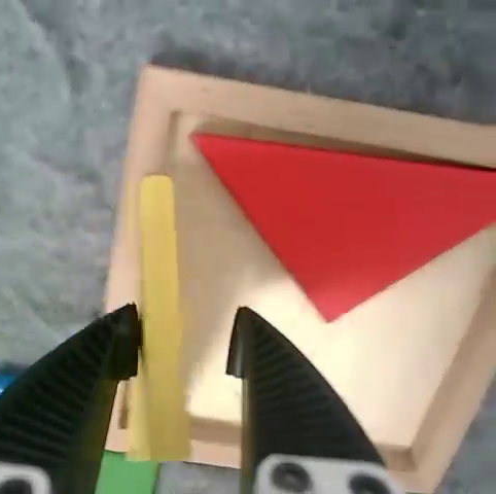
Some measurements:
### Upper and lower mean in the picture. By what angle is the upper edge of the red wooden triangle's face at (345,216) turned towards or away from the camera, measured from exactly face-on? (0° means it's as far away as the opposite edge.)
19 deg towards the camera

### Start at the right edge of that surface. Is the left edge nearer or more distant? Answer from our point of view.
nearer

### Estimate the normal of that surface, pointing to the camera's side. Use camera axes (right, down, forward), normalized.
x=0.09, y=0.37, z=-0.93

